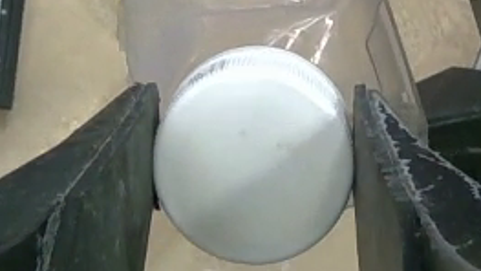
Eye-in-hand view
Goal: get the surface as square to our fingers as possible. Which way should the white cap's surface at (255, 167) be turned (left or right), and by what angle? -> turn it right by 2 degrees
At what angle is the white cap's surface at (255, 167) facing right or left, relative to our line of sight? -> left by 3 degrees
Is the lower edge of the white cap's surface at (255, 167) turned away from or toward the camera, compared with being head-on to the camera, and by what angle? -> away from the camera by 18 degrees
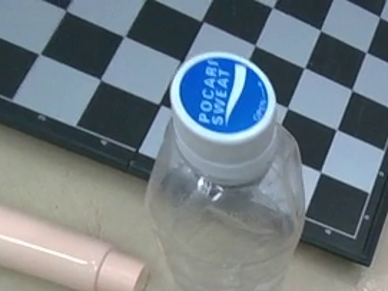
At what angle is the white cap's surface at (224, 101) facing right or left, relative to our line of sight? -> 0 degrees
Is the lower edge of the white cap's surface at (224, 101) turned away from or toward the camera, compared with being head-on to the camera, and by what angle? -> toward the camera by 31 degrees
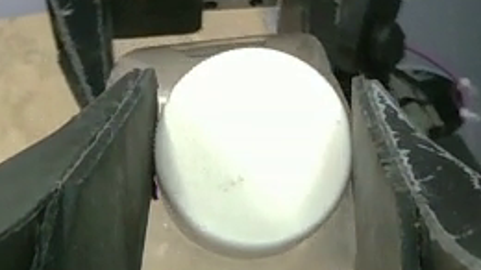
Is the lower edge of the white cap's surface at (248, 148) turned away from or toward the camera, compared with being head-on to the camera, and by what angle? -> toward the camera by 7 degrees
